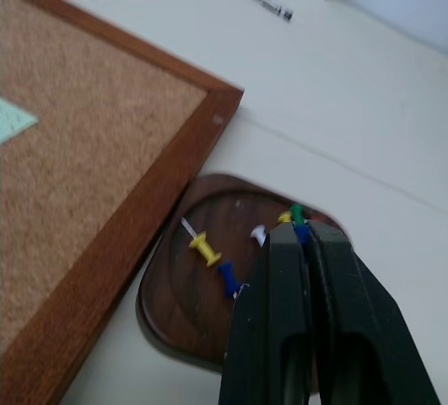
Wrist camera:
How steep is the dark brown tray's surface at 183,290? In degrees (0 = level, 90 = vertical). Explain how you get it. Normal (right, down, forward): x=0.35, y=-0.56, z=-0.75
Up: x=0.32, y=-0.59, z=-0.75
Result: 3°.
